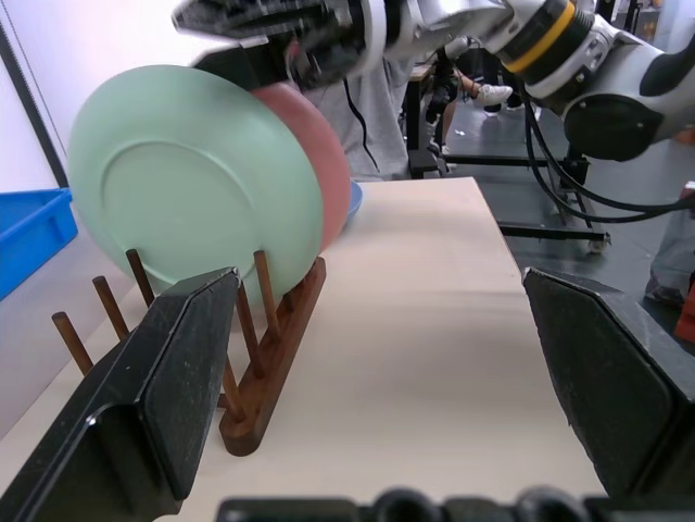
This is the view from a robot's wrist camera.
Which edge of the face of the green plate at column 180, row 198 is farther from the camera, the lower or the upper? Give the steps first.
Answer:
Normal (right, down, forward): x=-0.16, y=0.53, z=-0.83
Result: Lower.
